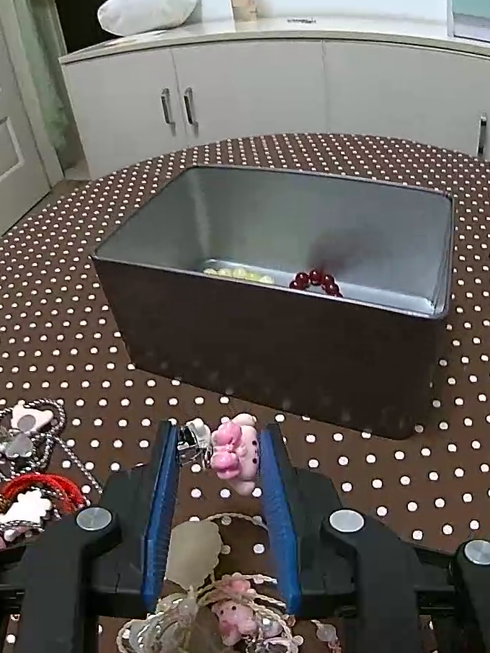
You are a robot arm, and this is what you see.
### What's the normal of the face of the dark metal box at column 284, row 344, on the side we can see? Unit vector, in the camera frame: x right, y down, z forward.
x=-0.40, y=0.65, z=-0.65

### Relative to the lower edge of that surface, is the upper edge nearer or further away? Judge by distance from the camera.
Nearer

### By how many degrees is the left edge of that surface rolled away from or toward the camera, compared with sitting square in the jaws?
Away by 26°

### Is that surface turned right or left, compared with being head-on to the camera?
Left

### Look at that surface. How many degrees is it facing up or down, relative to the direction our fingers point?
Down by 32°

